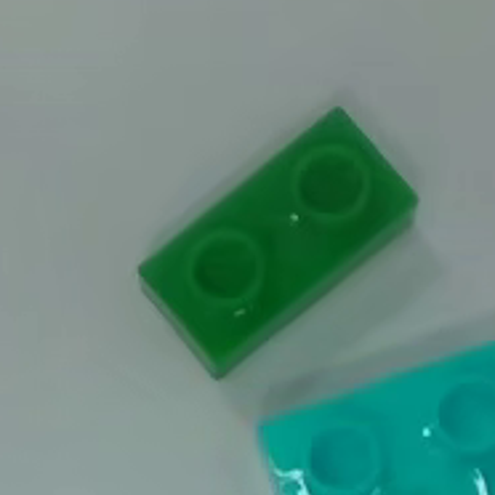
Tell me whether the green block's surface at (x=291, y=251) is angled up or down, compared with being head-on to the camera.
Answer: up
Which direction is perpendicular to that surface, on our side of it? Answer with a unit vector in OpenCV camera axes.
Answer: x=0.07, y=-0.18, z=-0.98
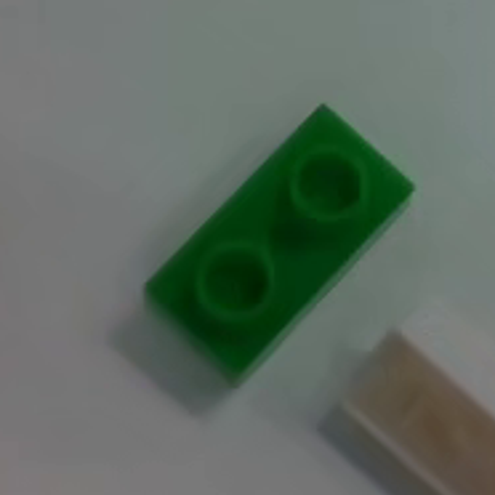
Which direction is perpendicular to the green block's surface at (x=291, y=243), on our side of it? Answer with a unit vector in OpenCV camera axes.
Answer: x=-0.03, y=-0.19, z=-0.98
